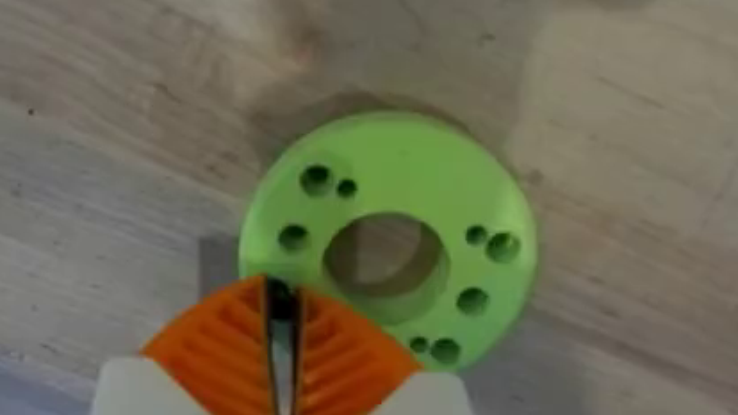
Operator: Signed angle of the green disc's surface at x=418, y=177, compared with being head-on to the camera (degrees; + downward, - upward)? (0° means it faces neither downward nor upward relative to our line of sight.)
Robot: 16
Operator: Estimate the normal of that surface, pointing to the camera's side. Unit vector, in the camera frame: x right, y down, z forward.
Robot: x=0.05, y=0.31, z=-0.95
